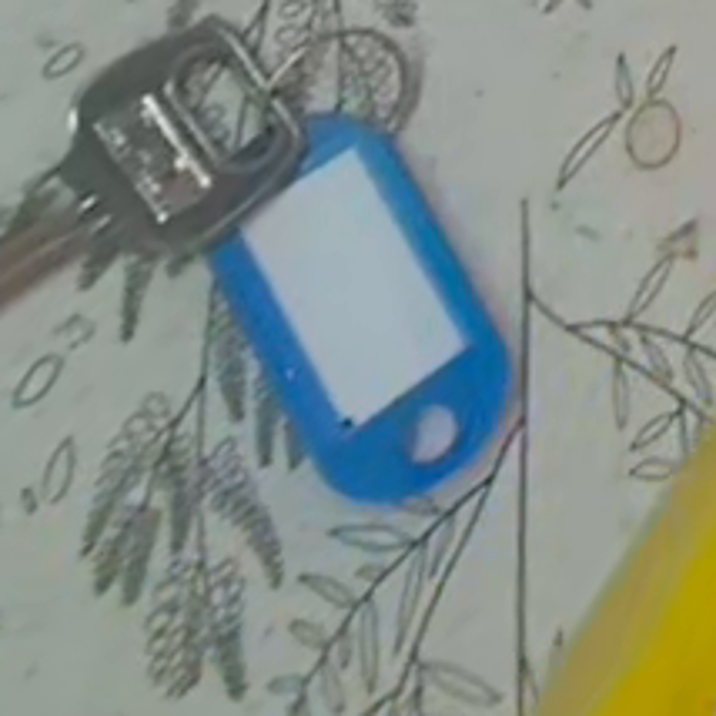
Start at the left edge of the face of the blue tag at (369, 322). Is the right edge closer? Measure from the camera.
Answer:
no
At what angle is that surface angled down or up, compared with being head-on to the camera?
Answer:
up by 12°
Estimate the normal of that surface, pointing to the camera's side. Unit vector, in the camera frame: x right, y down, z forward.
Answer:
x=0.27, y=-0.19, z=-0.94
